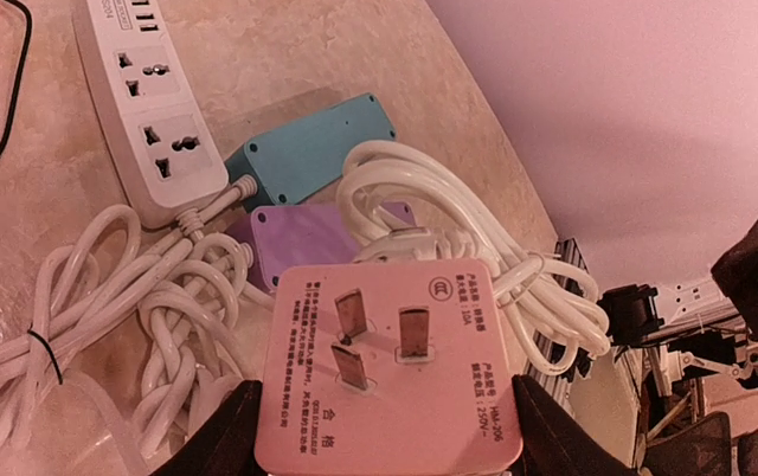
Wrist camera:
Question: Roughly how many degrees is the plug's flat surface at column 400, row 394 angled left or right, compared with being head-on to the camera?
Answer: 0°.

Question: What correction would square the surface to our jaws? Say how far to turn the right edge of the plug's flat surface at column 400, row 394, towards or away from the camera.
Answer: Turn it 1° away from the camera.

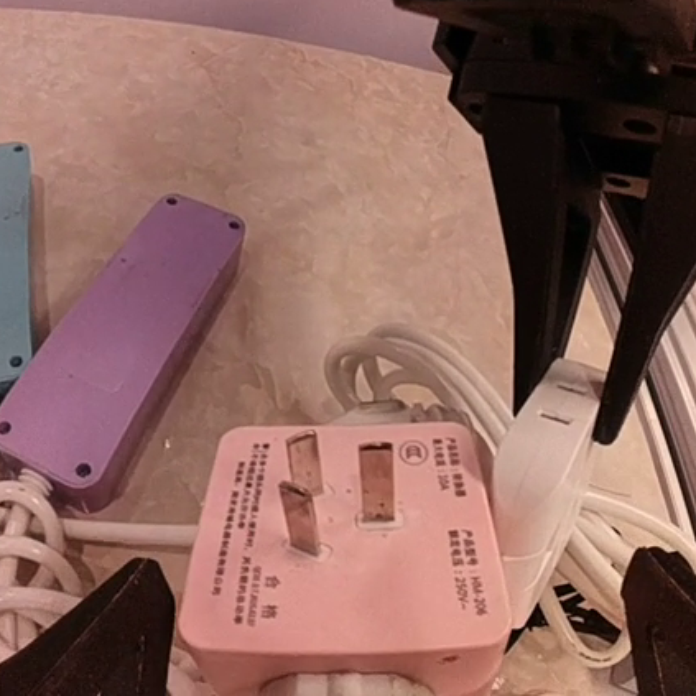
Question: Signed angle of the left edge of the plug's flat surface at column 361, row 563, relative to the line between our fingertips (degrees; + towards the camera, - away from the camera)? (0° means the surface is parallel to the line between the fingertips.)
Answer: 1

